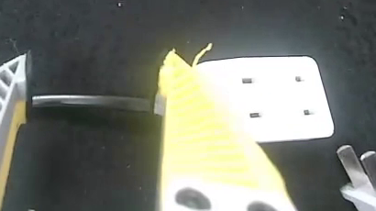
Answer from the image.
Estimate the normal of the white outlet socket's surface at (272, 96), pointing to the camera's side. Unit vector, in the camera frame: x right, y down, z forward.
[0.42, -0.15, -0.89]
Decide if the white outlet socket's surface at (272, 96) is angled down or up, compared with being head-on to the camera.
up
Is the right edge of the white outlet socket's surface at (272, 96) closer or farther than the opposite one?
farther
